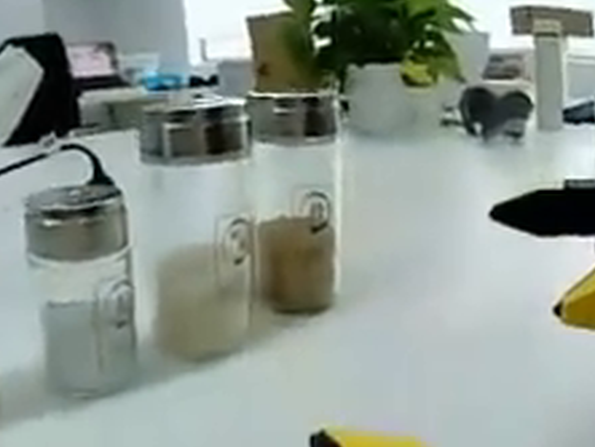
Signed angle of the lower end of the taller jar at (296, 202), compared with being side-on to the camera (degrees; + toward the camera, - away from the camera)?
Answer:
-12
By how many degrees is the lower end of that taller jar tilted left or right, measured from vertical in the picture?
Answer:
Left by 1°
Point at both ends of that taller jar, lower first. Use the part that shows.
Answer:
(291, 311) and (294, 92)
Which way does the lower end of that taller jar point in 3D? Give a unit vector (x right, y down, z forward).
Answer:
(-0.02, 0.97, 0.23)
